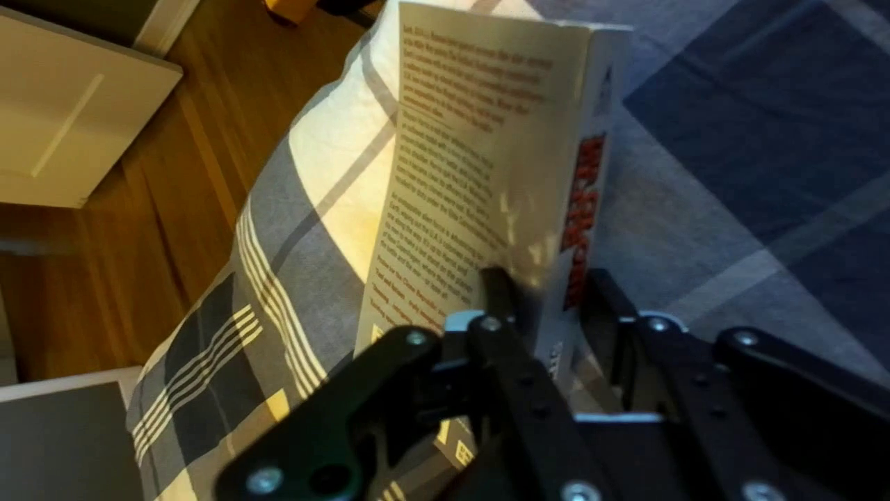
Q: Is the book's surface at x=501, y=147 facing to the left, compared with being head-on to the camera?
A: Yes
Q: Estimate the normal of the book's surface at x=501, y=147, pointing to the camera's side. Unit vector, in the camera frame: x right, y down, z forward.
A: x=-0.78, y=0.19, z=-0.59
